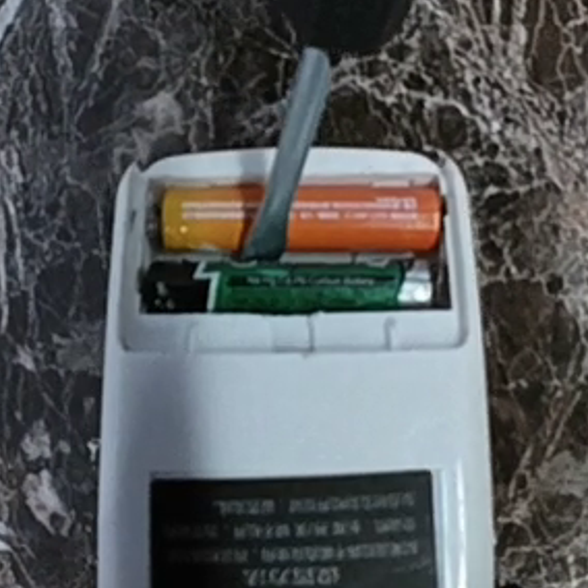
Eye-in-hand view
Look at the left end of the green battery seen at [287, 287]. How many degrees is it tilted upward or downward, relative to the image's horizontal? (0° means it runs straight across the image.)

0°

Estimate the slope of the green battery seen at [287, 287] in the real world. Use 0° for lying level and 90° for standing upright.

14°

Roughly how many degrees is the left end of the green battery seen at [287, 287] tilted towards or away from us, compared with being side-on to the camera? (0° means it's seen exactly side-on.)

away by 2°

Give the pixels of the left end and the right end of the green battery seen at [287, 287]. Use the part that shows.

[141, 288] and [433, 286]

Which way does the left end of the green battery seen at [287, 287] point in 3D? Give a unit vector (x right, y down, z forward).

(-1.00, 0.01, 0.03)

